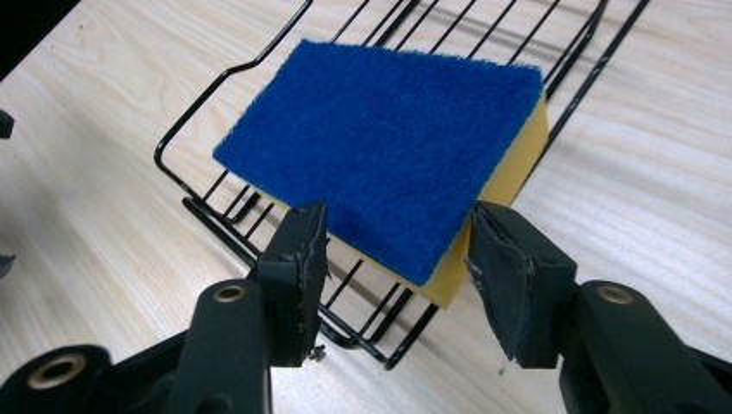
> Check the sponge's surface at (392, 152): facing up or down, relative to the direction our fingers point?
up
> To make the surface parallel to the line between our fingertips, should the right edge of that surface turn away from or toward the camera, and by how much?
turn it 21 degrees away from the camera
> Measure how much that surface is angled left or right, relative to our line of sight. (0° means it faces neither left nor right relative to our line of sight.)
19 degrees left
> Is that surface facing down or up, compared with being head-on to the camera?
up
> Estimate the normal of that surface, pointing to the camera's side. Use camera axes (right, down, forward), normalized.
(-0.35, -0.35, -0.87)
